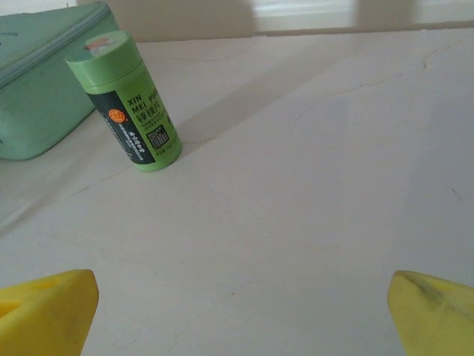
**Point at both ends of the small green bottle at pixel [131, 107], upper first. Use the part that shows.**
[91, 38] and [165, 166]

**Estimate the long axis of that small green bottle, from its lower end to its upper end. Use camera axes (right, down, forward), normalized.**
x=-0.24, y=-0.68, z=-0.69

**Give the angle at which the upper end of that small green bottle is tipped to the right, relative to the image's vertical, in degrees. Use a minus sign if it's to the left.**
-30

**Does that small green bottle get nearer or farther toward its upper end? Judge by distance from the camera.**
Nearer.

